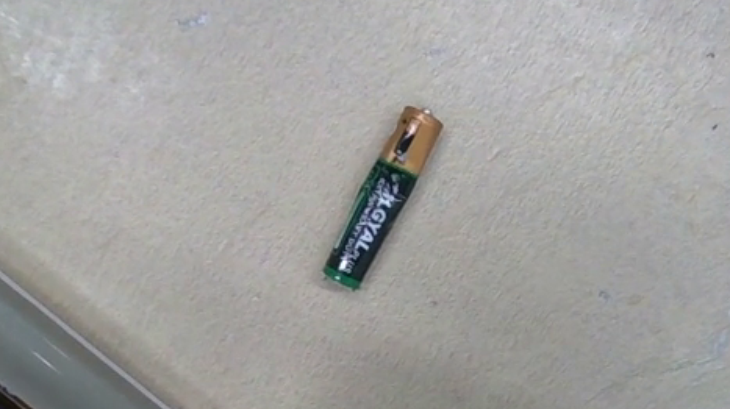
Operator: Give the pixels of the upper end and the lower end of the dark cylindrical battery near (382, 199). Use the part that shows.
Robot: (429, 111) and (337, 282)
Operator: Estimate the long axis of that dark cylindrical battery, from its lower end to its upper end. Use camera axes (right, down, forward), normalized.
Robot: [0.47, -0.88, 0.04]
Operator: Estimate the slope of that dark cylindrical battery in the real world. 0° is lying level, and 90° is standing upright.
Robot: 1°.
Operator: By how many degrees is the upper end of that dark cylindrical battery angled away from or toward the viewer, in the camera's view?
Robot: 3° away from the viewer.
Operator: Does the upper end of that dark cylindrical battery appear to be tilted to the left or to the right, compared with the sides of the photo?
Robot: To the right.
